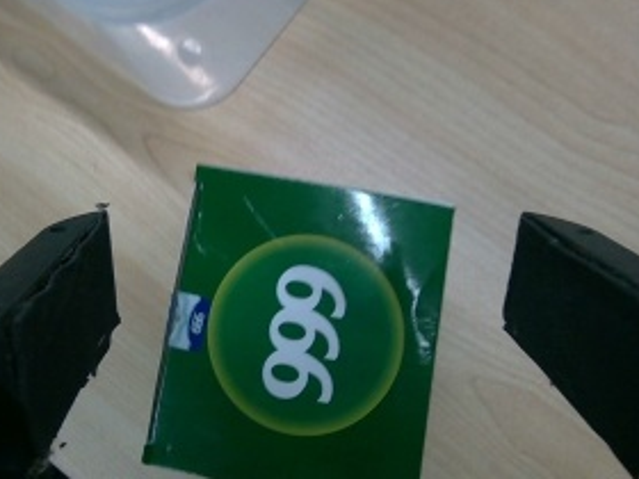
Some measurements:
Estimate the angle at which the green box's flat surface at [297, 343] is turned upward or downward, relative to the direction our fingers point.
24° up
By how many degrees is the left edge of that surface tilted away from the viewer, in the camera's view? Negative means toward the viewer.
-2
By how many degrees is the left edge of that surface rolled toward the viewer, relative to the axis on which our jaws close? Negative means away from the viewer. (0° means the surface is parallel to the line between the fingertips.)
-2
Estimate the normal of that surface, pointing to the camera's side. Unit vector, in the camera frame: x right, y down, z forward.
x=0.08, y=-0.06, z=-1.00
